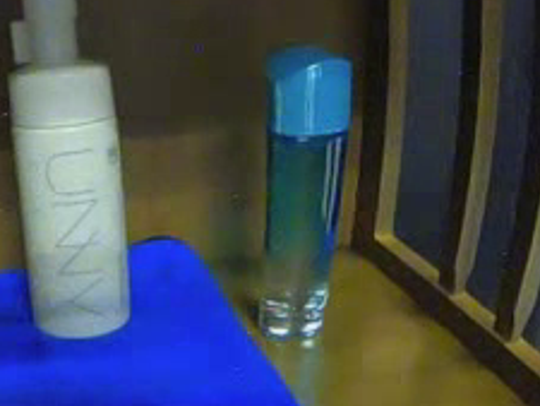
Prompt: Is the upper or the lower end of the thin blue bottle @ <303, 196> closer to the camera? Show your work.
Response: Ends: upper <308, 48>; lower <286, 343>
Axis, lower to upper (right, down, forward): x=0.04, y=-0.89, z=-0.45
Result: the upper end

